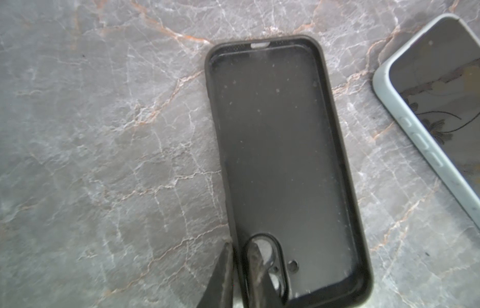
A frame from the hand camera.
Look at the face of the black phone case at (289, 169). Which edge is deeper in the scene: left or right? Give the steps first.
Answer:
Normal (right, down, forward): [0.08, -0.08, -0.99]
Result: The right edge
